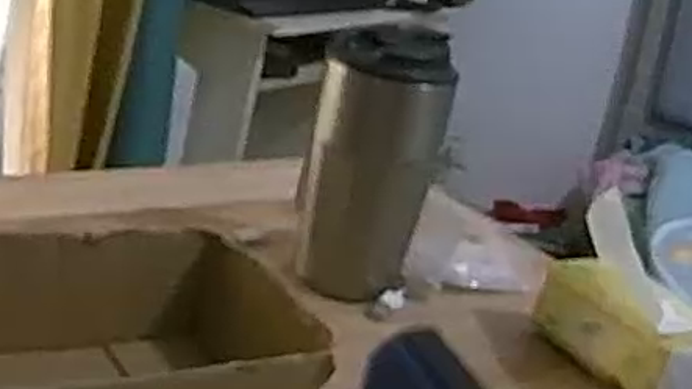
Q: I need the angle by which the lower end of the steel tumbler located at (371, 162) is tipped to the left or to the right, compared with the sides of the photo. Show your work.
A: Ends: lower (337, 299); upper (398, 25)
Result: 13 deg to the left.
